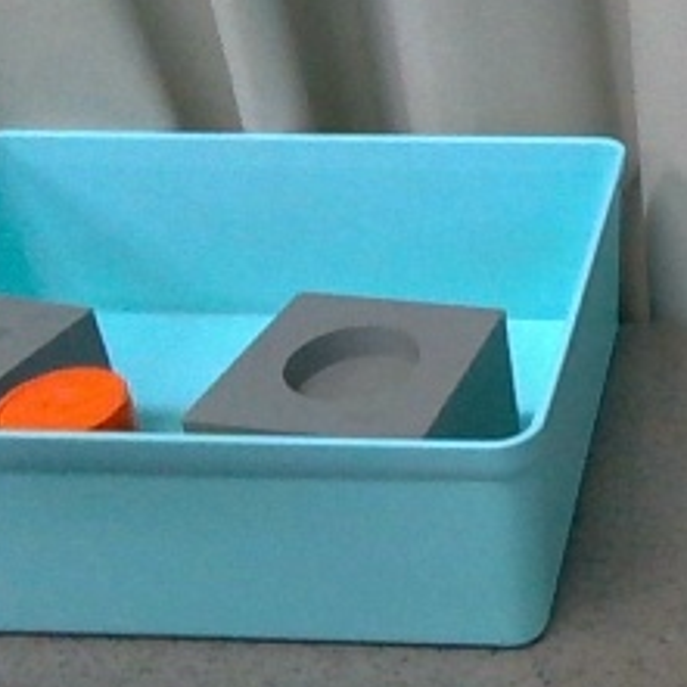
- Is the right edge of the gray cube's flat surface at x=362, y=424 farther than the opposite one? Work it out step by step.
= Normal (right, down, forward): (-0.18, -0.84, -0.51)
Result: nope
